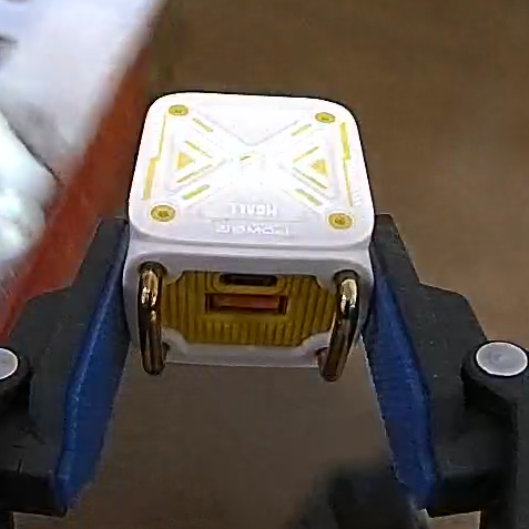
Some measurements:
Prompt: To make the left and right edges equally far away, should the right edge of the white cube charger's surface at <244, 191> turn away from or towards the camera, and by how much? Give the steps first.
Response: Normal (right, down, forward): [0.04, -0.62, -0.78]
Result: turn it towards the camera by 2°

